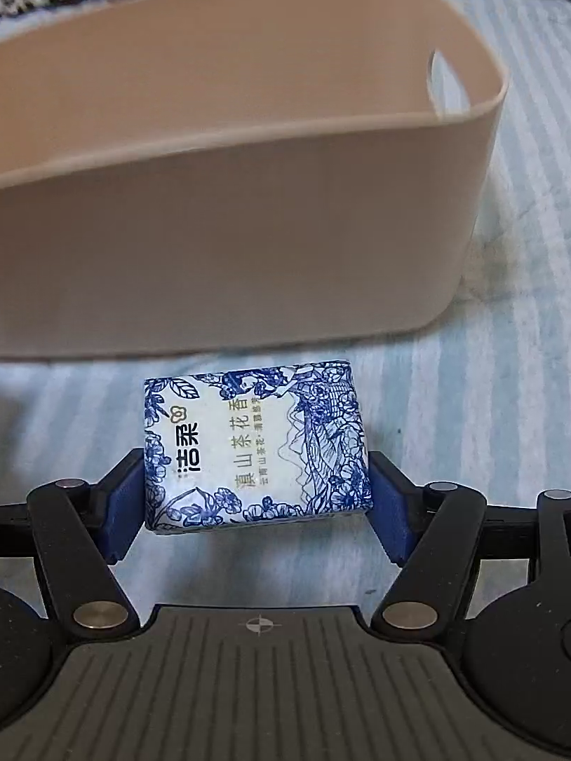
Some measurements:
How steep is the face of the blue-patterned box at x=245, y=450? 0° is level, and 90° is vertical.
9 degrees
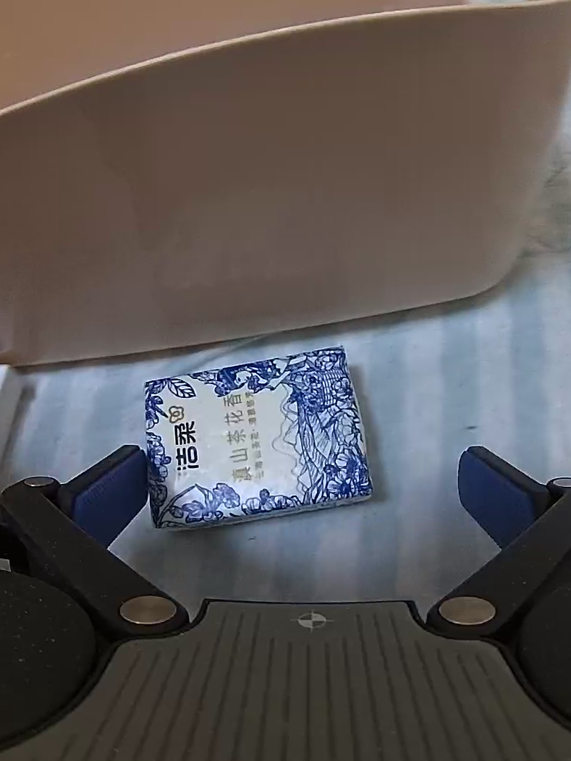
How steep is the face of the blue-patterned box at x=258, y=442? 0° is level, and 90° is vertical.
7 degrees
